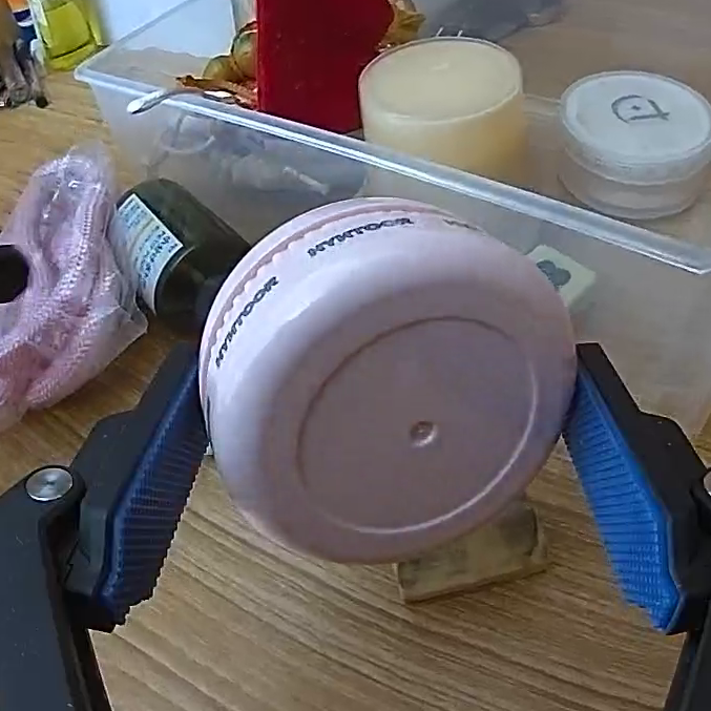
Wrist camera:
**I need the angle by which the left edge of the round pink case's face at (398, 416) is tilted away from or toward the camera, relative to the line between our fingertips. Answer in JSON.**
{"direction": "toward", "degrees": 18}

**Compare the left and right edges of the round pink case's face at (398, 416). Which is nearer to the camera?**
The left edge

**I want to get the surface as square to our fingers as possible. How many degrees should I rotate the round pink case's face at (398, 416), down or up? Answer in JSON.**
{"turn": "up", "degrees": 4}

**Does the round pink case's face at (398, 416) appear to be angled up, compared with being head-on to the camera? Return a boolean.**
False

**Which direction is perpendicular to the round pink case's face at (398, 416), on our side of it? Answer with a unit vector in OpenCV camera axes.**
(0.27, 0.51, -0.81)

